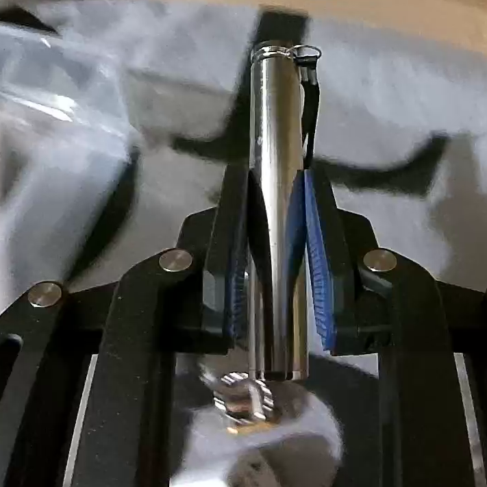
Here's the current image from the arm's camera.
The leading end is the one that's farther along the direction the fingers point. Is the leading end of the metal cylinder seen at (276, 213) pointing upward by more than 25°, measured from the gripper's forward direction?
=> Yes.
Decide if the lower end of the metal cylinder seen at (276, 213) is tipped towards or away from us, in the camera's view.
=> Towards us.
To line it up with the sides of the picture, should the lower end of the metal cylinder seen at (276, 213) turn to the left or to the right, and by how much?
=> Turn it to the right by 1°.
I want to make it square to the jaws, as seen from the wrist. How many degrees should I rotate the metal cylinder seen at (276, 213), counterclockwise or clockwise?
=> Turn it counterclockwise by 1°.
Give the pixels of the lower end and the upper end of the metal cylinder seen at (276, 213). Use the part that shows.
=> (274, 379) and (277, 44)
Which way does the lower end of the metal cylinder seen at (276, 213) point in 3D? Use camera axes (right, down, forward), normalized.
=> (-0.03, 1.00, -0.08)
